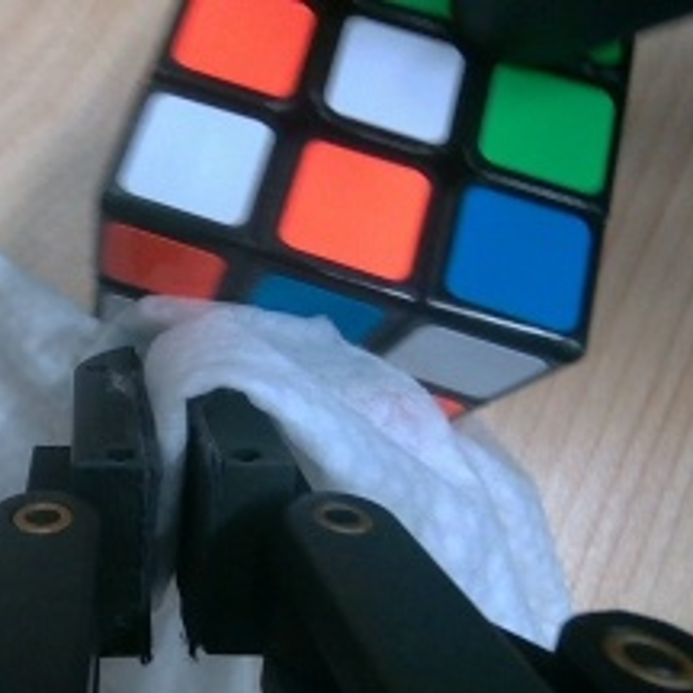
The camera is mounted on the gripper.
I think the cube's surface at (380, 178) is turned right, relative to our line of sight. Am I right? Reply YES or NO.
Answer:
YES
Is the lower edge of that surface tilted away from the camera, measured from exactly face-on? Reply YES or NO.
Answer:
NO
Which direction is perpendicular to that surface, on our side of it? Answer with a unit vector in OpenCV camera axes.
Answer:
x=0.34, y=-0.29, z=-0.89
